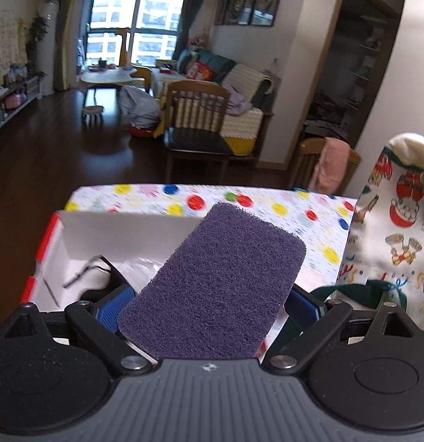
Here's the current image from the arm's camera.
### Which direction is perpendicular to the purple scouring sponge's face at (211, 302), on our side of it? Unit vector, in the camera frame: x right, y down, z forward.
(0.07, -0.64, -0.77)

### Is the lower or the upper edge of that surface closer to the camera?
The lower edge

